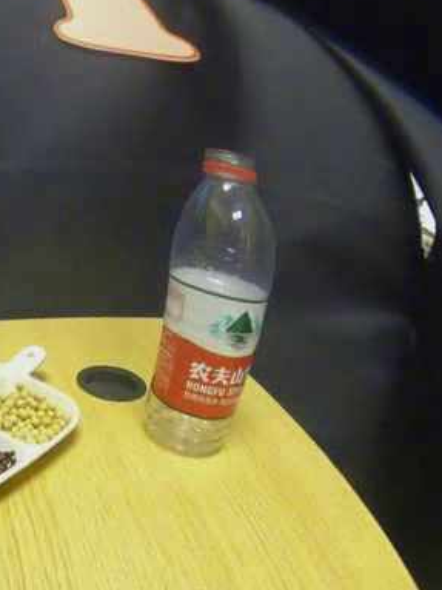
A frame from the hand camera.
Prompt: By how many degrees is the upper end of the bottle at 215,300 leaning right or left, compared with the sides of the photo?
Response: 8 deg right

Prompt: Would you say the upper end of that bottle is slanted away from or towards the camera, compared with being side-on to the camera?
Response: towards the camera

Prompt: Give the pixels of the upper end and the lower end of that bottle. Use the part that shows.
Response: 222,149 and 180,452

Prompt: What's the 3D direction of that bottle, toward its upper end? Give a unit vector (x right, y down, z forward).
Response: x=0.20, y=-0.97, z=-0.12

